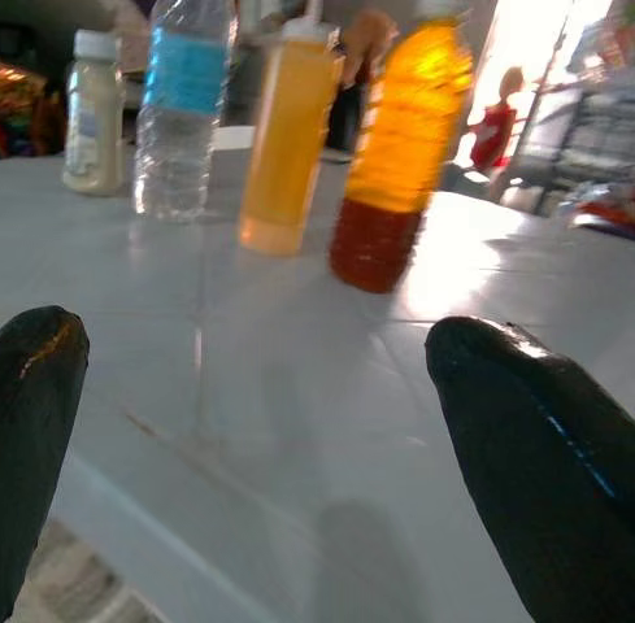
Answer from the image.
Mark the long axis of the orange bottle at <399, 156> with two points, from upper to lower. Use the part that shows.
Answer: <455, 0> and <353, 286>
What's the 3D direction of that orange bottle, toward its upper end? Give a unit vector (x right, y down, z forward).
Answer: [0.29, -0.88, -0.37]
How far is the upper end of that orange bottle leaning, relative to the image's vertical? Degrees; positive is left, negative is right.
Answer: -20
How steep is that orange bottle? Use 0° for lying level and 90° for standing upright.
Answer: 87 degrees
